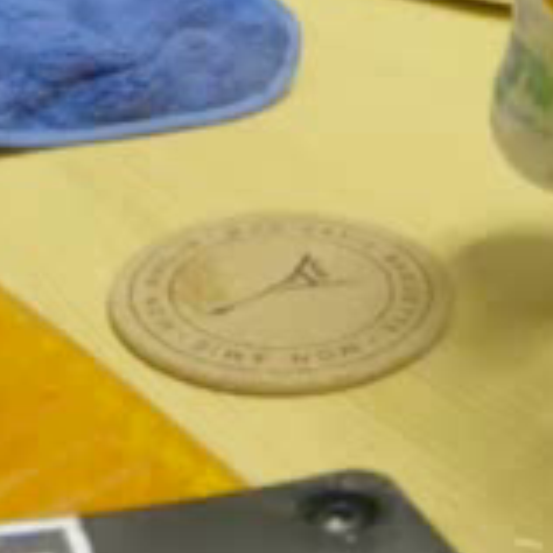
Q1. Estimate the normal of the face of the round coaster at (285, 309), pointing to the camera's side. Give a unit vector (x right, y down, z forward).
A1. (0.10, -0.81, -0.58)

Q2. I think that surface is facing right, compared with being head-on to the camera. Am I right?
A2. yes

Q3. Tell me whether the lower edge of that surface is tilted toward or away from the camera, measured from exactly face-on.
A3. toward

